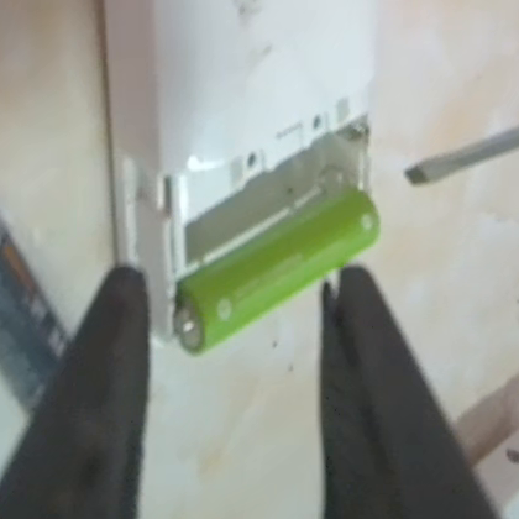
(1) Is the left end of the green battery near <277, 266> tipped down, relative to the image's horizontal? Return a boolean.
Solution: True
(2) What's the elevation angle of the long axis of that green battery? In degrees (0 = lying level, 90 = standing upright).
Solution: 7 degrees.
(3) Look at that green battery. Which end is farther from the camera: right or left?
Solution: Right.
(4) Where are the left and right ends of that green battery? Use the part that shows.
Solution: <175, 329> and <374, 205>
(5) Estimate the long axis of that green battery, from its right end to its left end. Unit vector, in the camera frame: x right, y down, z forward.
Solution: x=-0.78, y=0.40, z=-0.48
